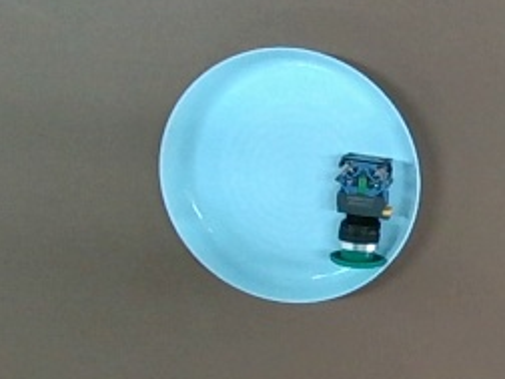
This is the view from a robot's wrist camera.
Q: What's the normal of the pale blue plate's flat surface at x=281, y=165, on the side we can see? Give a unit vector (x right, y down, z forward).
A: (-0.32, 0.19, -0.93)
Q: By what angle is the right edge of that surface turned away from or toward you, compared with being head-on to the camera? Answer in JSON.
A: {"direction": "toward", "degrees": 17}
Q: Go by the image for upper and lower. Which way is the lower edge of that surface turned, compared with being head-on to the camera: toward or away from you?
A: away
